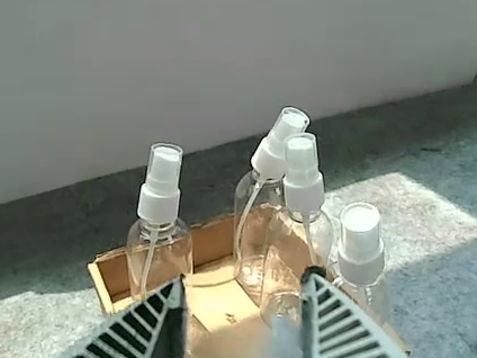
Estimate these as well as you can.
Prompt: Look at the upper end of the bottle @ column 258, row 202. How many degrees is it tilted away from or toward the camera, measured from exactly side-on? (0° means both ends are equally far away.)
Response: 42 degrees toward the camera

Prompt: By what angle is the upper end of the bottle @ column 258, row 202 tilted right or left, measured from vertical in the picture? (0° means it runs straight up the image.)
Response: 13 degrees right

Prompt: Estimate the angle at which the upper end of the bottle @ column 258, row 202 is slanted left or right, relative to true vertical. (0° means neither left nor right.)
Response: 7 degrees right

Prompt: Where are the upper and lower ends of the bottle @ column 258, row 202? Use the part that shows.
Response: column 281, row 104 and column 236, row 297

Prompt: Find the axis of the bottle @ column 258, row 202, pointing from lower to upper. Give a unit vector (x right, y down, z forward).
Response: x=0.14, y=-0.78, z=-0.61

